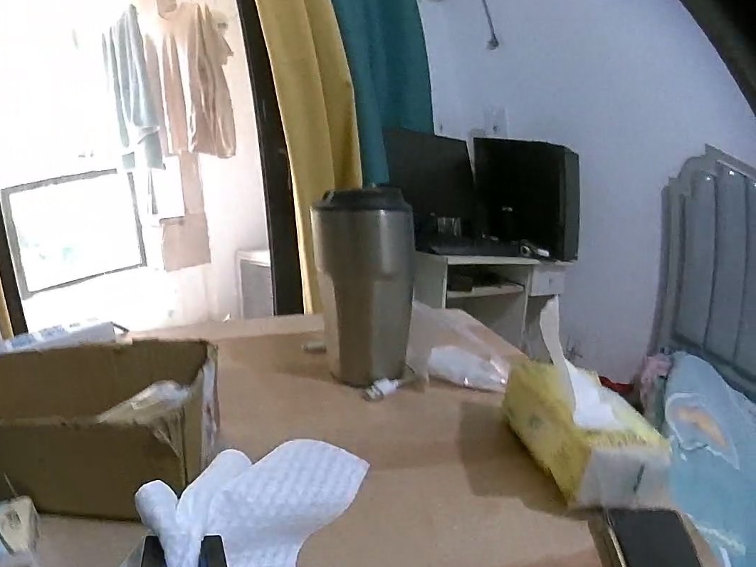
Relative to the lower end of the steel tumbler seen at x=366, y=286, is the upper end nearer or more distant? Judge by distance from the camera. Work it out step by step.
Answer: Ends: upper x=363, y=184; lower x=362, y=389
Axis, lower to upper (right, down, forward): [0.04, -0.96, -0.26]
Result: nearer
